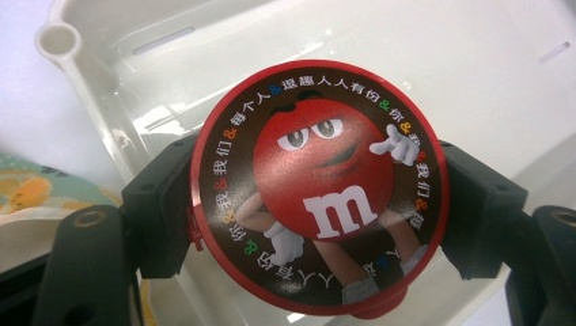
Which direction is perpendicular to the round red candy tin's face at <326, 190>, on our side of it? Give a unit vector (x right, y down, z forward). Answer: [0.08, -0.26, -0.96]
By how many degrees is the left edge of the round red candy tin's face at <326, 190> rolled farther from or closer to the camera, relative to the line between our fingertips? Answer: Closer to the camera by 4 degrees.
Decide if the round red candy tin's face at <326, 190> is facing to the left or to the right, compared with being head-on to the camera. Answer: To the right.
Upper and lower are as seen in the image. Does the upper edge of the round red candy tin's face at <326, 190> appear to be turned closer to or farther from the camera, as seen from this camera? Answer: Farther from the camera.
